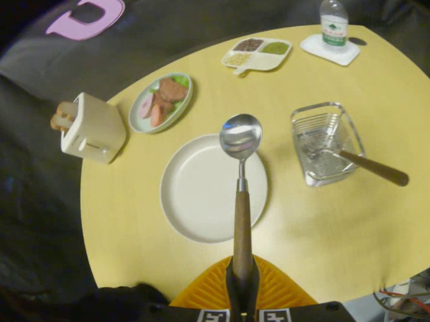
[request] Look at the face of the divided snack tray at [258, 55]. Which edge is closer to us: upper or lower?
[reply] The lower edge.
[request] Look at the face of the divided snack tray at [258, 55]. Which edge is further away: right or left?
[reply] The left edge.
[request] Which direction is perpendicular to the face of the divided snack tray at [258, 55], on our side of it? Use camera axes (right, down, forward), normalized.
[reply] (-0.40, -0.31, -0.86)
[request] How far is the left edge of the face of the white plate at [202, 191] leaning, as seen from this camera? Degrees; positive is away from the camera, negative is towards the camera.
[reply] 27
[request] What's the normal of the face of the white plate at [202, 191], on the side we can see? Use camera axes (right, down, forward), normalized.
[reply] (-0.39, -0.29, -0.87)
